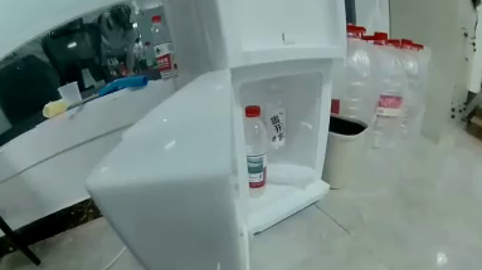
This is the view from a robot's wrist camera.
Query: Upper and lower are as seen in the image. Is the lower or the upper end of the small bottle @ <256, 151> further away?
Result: Lower.
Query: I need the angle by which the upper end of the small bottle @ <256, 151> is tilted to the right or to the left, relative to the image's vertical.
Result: 3° left.
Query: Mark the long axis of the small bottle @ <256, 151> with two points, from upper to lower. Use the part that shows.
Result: <253, 105> and <258, 196>
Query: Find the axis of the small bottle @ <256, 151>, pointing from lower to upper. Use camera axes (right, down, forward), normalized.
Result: x=-0.09, y=-0.98, z=-0.19
